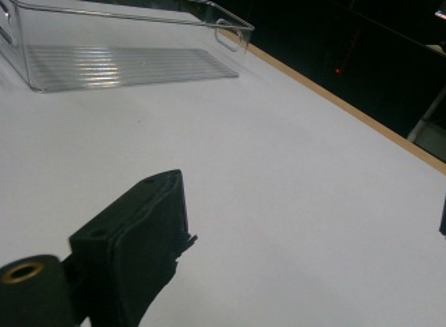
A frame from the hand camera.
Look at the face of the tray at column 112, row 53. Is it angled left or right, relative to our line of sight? right
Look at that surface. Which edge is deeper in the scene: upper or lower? upper
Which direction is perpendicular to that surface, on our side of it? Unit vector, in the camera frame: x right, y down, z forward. x=0.23, y=-0.76, z=-0.61
